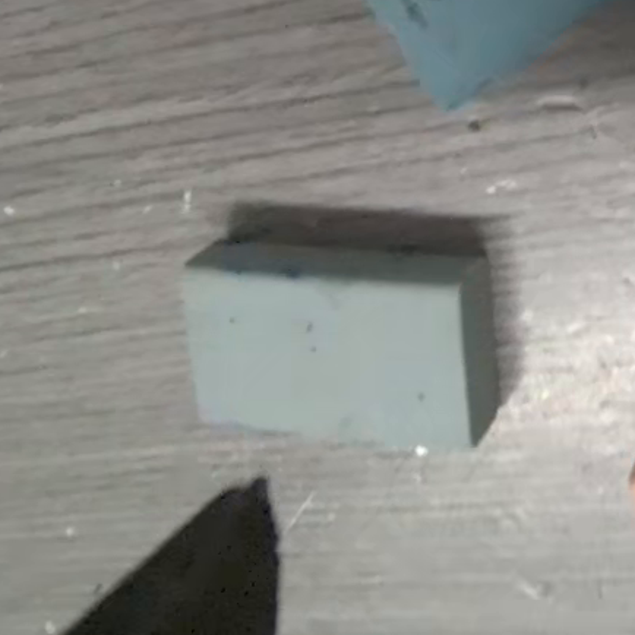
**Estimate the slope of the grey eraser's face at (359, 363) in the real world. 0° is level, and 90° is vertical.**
1°.

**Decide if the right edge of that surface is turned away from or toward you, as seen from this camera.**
Toward.

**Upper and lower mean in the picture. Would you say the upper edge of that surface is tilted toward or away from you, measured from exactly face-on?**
Toward.

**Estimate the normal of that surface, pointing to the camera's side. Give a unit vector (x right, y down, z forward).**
x=-0.53, y=0.46, z=-0.71

